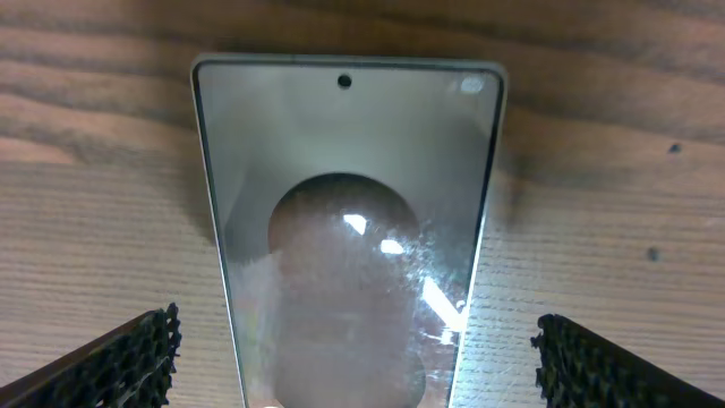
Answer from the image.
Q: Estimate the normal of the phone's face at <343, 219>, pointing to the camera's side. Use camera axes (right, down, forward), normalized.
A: [-0.04, 0.41, -0.91]
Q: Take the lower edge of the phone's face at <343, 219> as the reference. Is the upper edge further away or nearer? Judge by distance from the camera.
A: Nearer
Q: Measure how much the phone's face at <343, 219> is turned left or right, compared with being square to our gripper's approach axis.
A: Left by 2°
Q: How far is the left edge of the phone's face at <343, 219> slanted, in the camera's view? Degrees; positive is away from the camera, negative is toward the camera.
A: 5
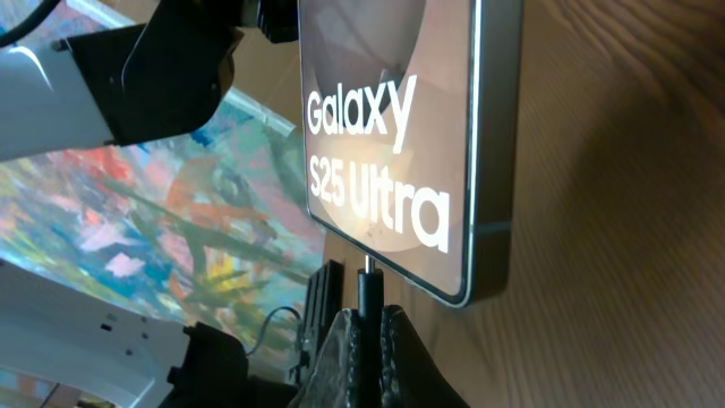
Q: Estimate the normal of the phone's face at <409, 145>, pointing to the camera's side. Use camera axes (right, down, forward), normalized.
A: [-0.88, 0.10, -0.46]
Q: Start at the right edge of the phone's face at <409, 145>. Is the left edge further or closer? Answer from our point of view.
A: Further
